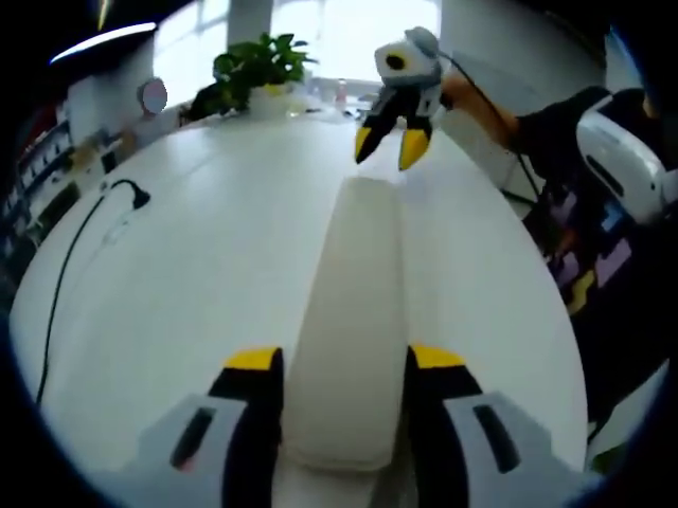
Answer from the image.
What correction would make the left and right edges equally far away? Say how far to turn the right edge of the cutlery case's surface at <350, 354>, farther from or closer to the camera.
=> turn it closer to the camera by 4°
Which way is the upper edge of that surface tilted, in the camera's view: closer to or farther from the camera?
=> farther
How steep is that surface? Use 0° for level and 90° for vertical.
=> 2°
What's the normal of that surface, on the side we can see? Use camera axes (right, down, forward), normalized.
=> x=0.03, y=-0.73, z=-0.68
